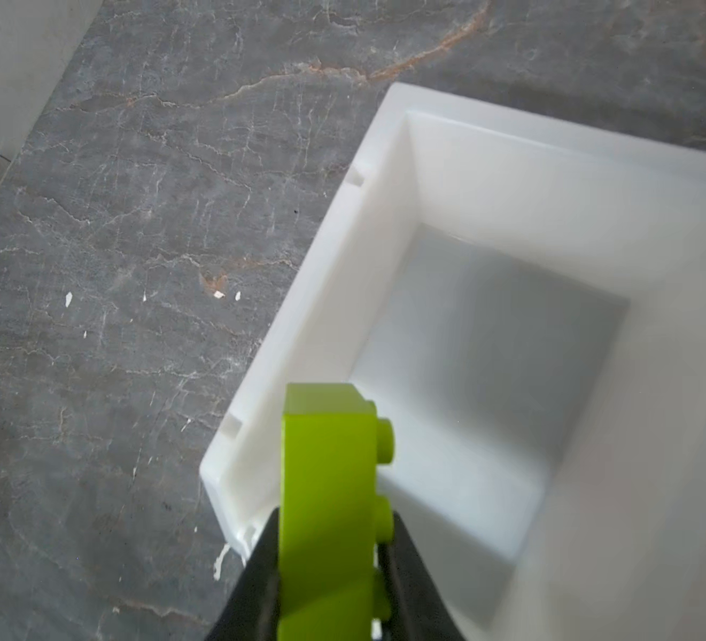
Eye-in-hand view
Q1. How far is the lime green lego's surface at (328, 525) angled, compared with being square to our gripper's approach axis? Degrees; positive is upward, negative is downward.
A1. 25

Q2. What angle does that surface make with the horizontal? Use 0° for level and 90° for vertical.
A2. 29 degrees

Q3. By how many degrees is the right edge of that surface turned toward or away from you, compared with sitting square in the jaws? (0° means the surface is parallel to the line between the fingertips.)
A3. 7 degrees away

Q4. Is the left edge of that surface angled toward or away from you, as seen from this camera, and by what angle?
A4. 7 degrees toward

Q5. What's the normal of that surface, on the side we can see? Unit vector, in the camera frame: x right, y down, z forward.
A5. [0.17, 0.02, -0.98]

